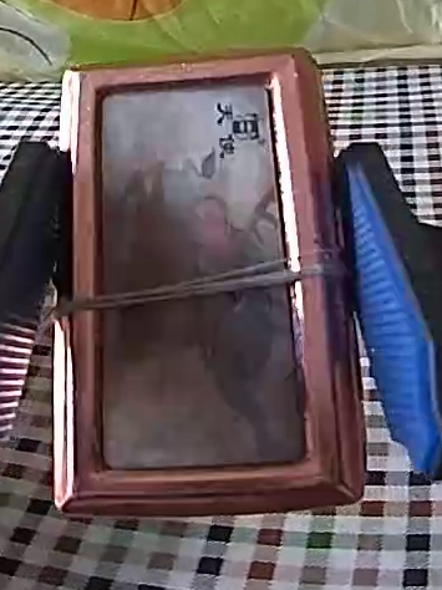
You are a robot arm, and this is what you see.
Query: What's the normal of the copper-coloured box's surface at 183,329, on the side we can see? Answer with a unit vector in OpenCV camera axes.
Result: x=-0.09, y=-0.19, z=-0.98
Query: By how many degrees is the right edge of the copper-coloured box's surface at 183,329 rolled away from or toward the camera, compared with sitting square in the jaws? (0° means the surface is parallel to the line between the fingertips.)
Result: 7° toward the camera.
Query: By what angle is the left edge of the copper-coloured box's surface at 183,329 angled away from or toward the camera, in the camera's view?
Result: 8° away from the camera.
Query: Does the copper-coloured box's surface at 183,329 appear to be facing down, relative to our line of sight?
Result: No.
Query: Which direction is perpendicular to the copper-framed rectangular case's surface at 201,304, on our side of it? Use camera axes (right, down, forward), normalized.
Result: x=-0.09, y=-0.19, z=-0.98
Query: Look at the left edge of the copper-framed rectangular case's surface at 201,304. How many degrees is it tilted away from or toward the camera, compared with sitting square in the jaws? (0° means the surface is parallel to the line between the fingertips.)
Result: 7° away from the camera.
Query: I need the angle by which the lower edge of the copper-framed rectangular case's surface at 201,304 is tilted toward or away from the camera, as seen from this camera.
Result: 11° toward the camera.
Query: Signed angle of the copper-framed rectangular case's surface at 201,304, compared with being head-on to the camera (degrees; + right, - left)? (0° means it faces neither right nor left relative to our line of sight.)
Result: -7
